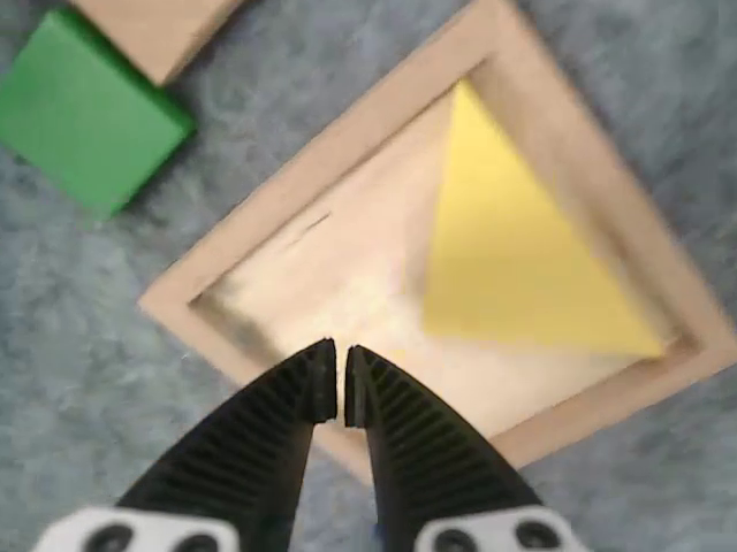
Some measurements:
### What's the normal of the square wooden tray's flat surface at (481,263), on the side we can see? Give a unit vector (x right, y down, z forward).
x=-0.07, y=0.50, z=-0.86

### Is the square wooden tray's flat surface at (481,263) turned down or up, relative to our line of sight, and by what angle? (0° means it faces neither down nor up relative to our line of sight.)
29 degrees down.

